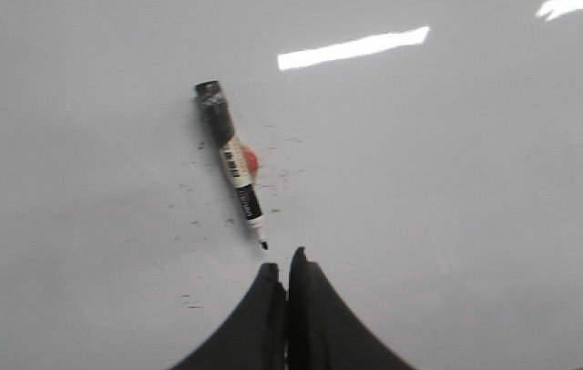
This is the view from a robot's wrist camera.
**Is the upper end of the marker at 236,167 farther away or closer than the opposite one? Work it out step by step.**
Ends: upper 205,82; lower 265,249
Axis, lower to upper (right, down, forward): [-0.30, -0.92, -0.26]
Result: Closer.

